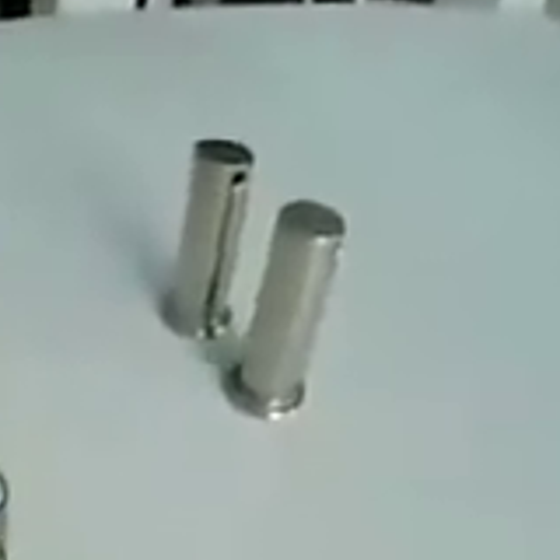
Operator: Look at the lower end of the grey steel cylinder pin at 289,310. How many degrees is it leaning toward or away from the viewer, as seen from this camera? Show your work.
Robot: Ends: lower 255,415; upper 318,204
Axis, upper to lower (right, down, forward): [-0.23, 0.81, 0.54]
Result: 36 degrees away from the viewer
